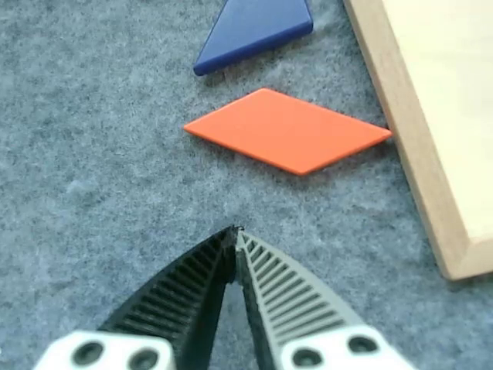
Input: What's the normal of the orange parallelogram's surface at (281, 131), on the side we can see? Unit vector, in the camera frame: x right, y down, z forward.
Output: [-0.17, -0.04, -0.98]
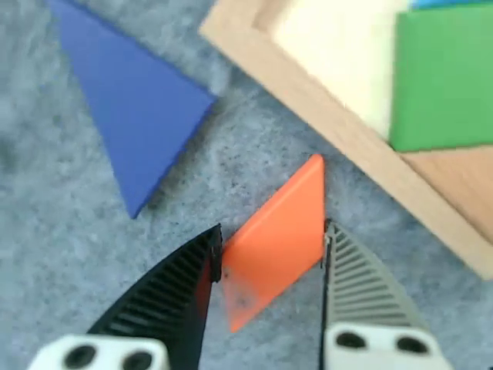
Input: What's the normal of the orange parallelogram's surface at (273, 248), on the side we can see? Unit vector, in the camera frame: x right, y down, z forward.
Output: [-0.03, 0.42, -0.91]
